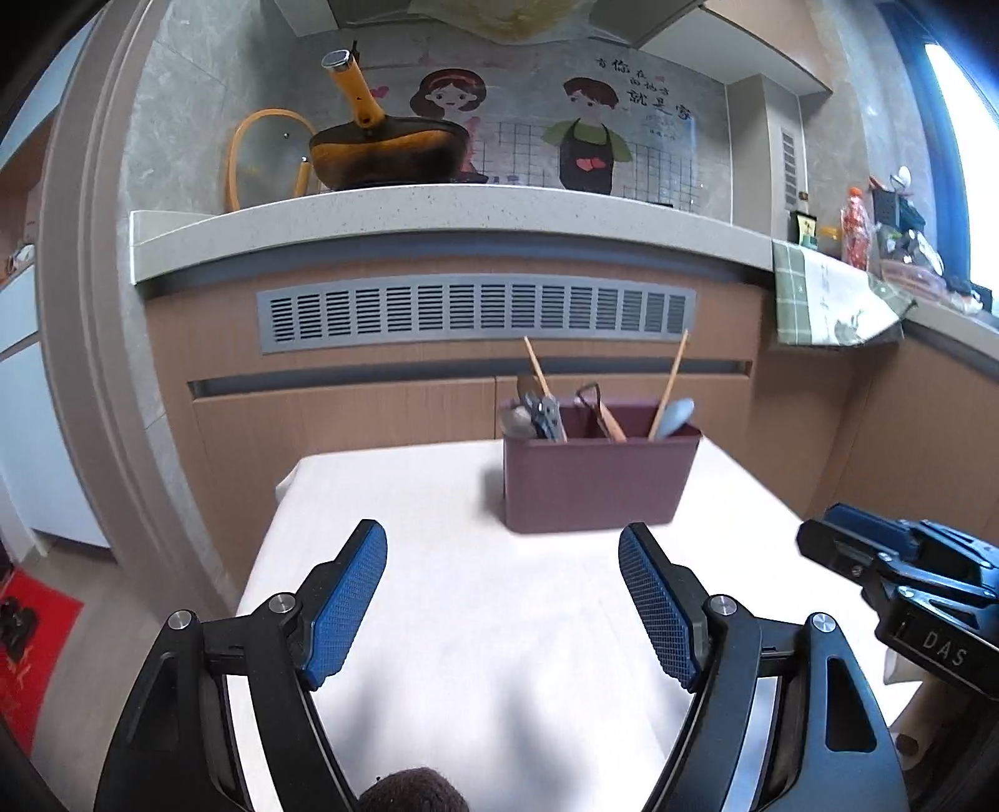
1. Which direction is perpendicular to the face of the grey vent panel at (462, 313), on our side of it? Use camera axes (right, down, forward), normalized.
x=0.17, y=0.36, z=-0.92
